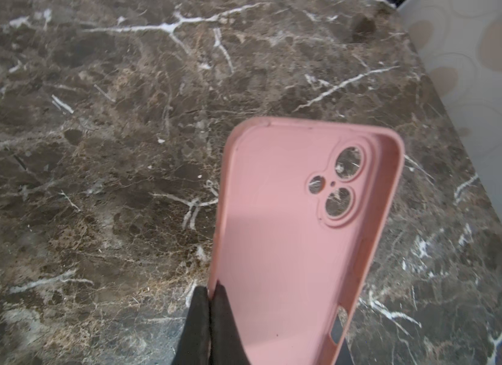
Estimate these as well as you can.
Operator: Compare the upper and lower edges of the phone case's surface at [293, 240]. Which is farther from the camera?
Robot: lower
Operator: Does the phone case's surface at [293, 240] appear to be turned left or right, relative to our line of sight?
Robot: right
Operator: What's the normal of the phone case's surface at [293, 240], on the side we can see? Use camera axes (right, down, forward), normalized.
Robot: x=0.36, y=0.27, z=-0.89
